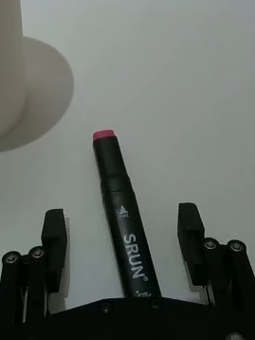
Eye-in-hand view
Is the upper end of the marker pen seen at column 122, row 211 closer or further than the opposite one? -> further
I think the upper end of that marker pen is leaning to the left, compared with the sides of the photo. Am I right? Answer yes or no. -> yes
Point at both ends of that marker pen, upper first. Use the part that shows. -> column 102, row 130 and column 144, row 301
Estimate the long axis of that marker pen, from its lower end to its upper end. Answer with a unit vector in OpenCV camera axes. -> x=-0.23, y=-0.87, z=0.43
